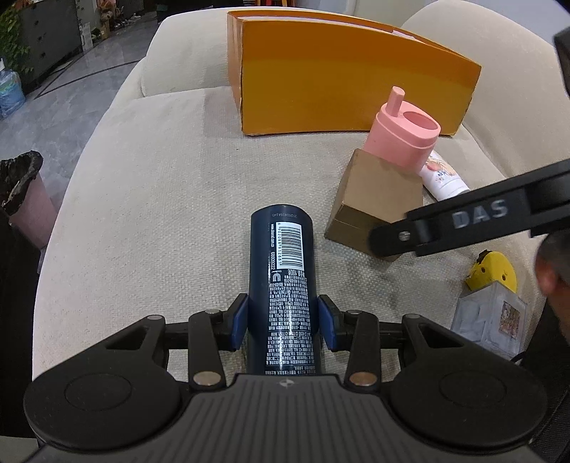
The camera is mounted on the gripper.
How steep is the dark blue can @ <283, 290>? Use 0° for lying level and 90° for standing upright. 3°.
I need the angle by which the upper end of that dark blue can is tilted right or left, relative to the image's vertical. 1° left.
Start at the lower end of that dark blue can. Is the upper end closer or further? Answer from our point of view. Further.
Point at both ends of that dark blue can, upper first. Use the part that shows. <281, 204> and <285, 376>
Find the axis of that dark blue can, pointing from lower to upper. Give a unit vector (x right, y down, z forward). x=-0.02, y=-0.85, z=0.52
